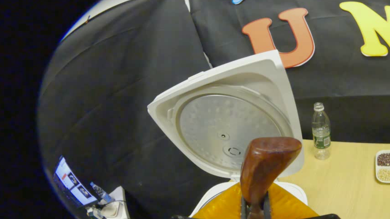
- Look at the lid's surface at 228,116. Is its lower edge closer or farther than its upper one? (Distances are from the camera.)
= farther
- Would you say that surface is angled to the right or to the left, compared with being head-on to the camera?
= to the left
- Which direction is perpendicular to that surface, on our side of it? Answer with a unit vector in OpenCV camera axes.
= (-0.51, 0.47, -0.72)
